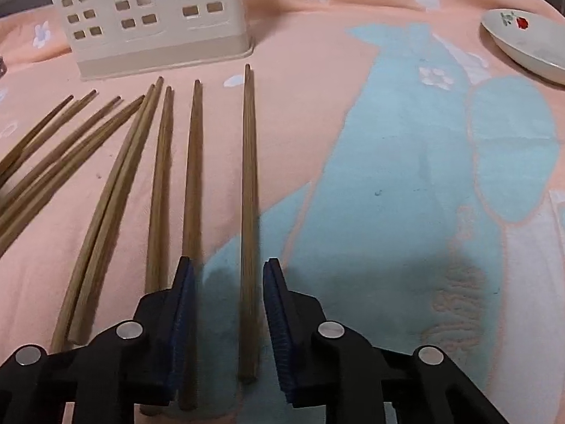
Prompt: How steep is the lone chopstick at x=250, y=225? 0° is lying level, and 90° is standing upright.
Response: 0°.

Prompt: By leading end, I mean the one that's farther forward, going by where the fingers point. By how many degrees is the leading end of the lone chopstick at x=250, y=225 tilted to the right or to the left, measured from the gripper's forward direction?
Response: Right by 3°.

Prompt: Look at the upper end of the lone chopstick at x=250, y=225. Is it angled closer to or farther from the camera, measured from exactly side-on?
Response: Farther.

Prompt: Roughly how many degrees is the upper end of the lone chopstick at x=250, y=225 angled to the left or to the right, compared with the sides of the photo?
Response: 0°.

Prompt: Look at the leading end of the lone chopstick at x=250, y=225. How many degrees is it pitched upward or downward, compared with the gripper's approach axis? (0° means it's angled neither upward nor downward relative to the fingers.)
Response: Up by 30°.

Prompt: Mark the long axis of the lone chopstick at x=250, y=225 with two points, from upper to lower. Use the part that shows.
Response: x=247, y=65 and x=249, y=384

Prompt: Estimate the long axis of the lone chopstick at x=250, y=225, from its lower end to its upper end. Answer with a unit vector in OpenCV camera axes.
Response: [-0.07, -0.76, 0.65]

